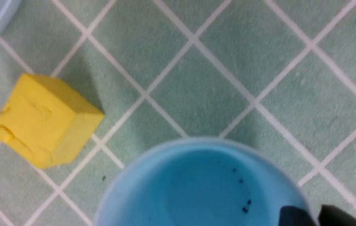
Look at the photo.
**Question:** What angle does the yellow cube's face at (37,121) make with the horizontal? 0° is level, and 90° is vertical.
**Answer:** 6°

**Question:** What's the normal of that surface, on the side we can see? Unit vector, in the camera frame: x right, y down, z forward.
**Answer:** [-0.04, -0.02, -1.00]

